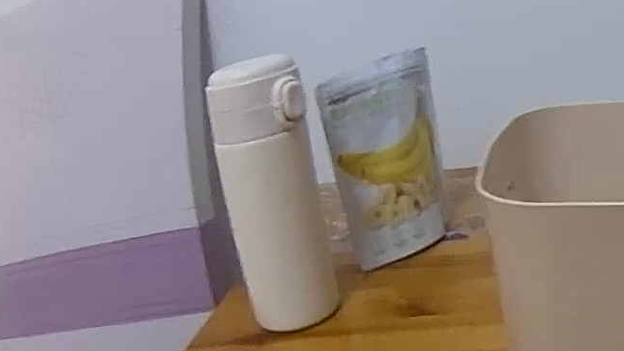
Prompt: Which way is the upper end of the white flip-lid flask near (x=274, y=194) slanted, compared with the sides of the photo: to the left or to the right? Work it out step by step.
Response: Ends: upper (x=250, y=59); lower (x=308, y=328)
Result: Left.

